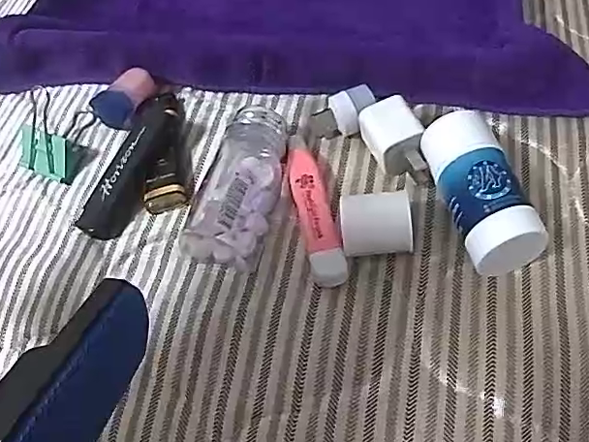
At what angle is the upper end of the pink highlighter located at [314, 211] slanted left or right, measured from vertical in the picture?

Left by 16°

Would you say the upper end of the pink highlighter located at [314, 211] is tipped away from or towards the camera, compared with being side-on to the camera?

Away

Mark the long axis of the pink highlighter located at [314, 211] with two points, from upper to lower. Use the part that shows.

[293, 136] and [336, 286]

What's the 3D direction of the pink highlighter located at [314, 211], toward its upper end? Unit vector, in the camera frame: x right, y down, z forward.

(-0.20, -0.80, 0.56)

